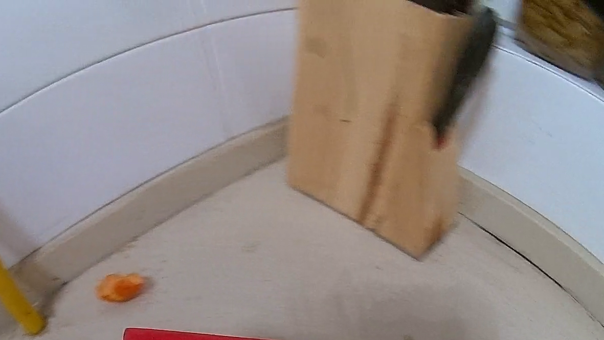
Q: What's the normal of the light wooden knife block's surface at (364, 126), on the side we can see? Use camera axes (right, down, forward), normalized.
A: x=-0.68, y=0.40, z=-0.61
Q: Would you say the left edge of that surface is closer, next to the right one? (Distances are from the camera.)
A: No.
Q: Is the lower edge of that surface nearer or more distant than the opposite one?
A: More distant.
